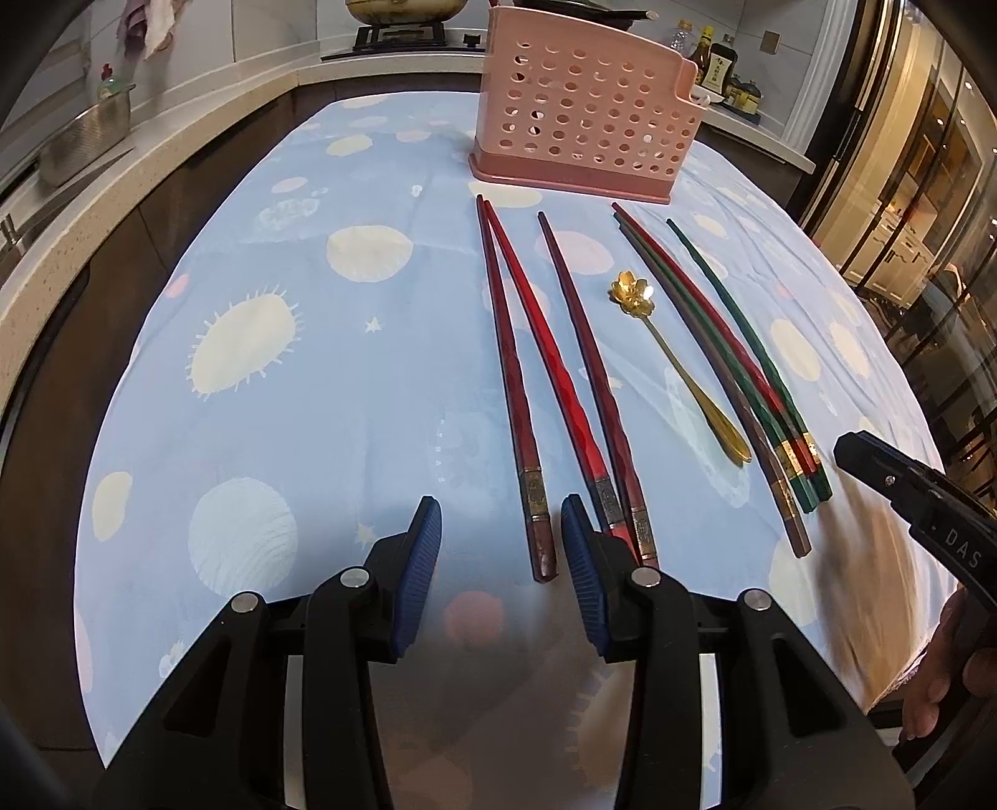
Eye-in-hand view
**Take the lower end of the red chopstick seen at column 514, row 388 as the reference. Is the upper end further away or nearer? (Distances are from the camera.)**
Further away

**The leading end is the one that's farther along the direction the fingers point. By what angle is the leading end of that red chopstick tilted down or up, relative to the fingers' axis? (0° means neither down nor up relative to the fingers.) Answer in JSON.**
{"direction": "up", "degrees": 43}

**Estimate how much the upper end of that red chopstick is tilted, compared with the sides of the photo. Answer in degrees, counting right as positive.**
-10

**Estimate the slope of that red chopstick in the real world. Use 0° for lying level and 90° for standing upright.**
0°

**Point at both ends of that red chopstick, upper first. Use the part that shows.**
column 478, row 195 and column 547, row 581

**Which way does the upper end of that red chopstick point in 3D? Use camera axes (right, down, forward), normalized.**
(-0.12, -0.85, 0.52)

